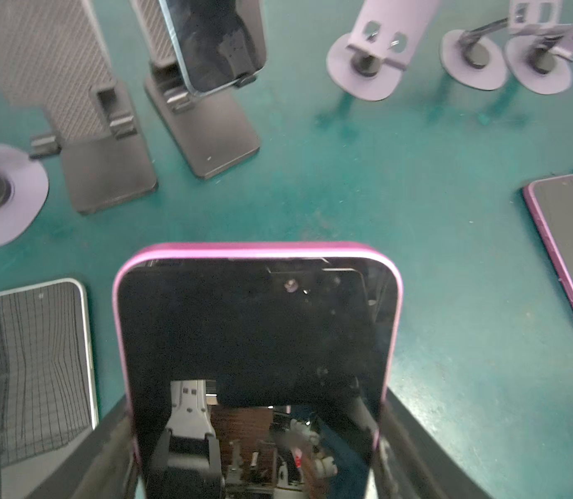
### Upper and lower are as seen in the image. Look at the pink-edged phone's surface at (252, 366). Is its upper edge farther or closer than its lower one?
Closer.

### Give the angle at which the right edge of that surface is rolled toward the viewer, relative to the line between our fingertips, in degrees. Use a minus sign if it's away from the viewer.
-1

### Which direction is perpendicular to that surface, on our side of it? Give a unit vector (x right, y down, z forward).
[0.16, 0.28, -0.95]

